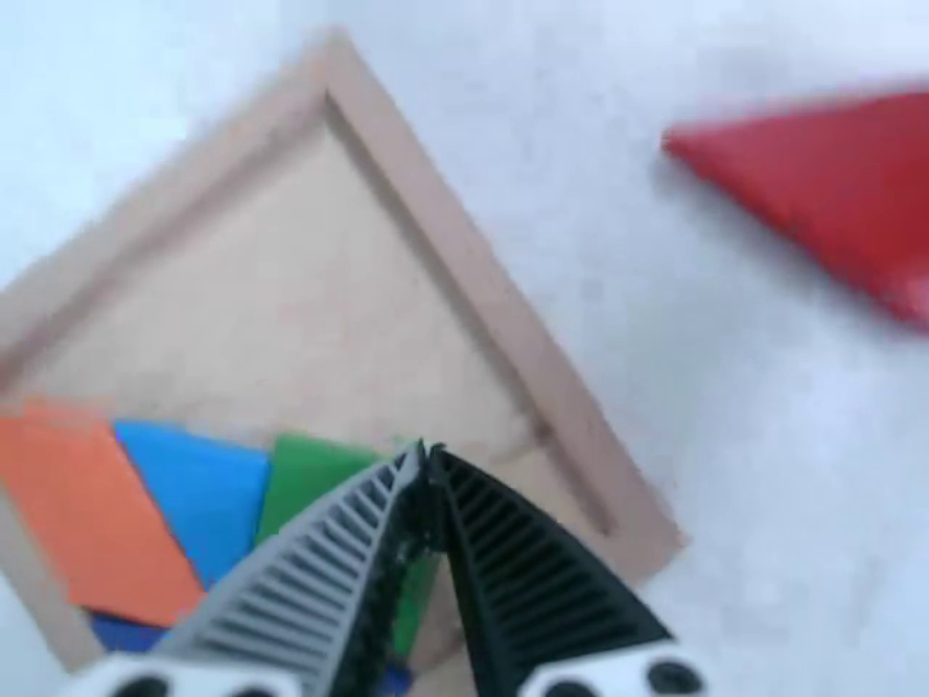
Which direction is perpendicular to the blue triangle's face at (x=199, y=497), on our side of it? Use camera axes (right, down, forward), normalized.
[-0.07, 0.00, -1.00]
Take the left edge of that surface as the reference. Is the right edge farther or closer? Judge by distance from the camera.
closer
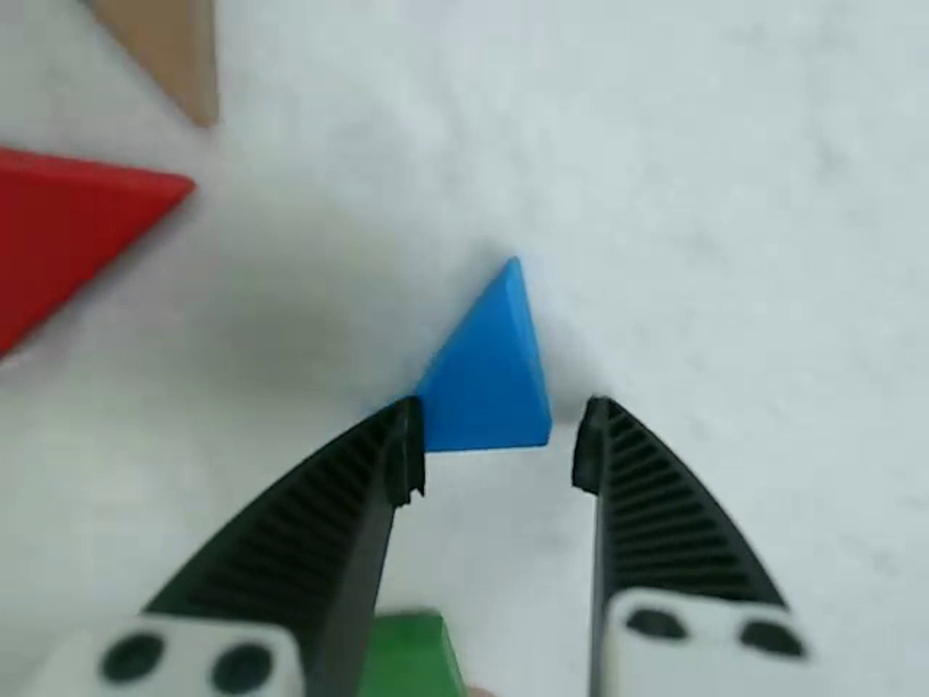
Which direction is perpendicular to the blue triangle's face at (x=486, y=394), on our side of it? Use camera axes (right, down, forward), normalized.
[-0.15, 0.55, -0.82]
